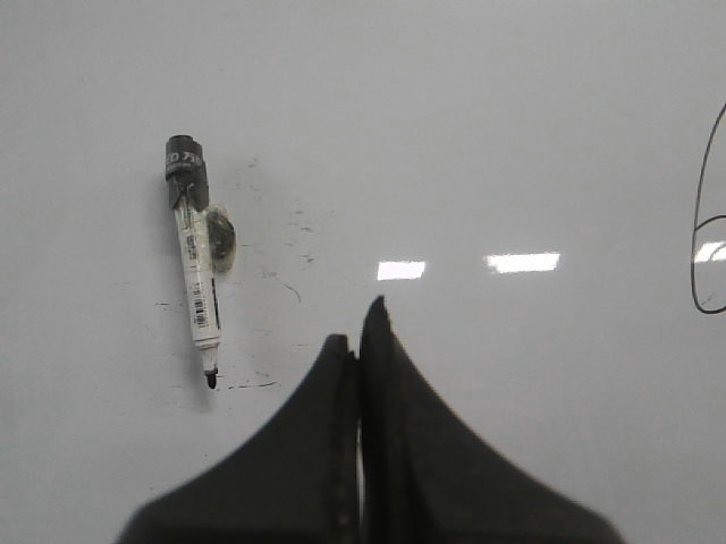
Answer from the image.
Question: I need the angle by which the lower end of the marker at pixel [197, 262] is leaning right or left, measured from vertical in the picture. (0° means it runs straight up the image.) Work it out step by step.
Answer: Ends: lower [212, 388]; upper [181, 135]
Result: Right by 7°.

